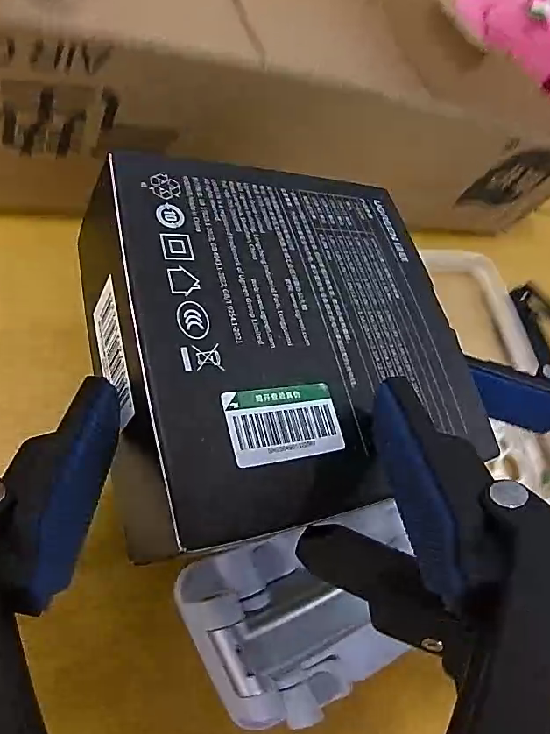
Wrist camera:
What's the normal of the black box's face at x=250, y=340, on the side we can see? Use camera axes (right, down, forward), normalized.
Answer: (0.47, -0.38, -0.80)
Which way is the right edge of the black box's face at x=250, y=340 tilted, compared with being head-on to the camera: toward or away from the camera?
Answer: away from the camera
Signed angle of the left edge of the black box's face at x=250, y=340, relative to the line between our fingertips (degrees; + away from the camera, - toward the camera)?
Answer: -24
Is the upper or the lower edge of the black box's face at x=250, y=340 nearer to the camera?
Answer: the lower edge
